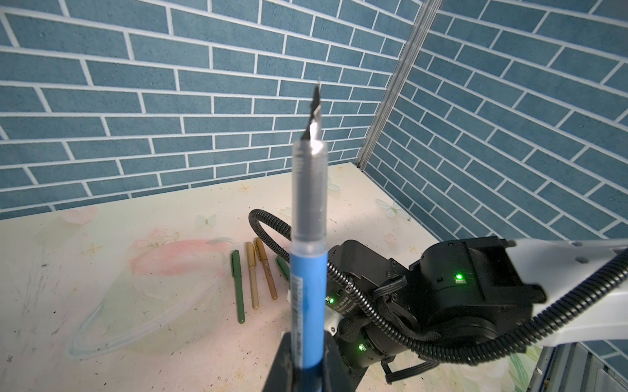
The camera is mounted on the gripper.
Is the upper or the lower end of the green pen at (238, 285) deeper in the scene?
Upper.
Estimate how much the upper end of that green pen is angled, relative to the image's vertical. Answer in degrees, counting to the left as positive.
6
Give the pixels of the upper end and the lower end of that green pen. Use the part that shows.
(234, 250) and (242, 323)
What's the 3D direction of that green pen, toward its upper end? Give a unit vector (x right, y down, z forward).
x=-0.32, y=-0.66, z=0.68
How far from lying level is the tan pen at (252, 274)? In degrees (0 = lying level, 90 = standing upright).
3 deg.
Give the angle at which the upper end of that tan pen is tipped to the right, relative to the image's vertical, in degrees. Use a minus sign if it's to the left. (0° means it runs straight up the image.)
-5
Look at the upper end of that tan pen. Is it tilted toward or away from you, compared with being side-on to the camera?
Away.
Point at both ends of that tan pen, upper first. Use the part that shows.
(249, 241) and (255, 309)
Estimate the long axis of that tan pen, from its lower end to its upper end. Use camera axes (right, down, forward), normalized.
x=-0.27, y=-0.69, z=0.67
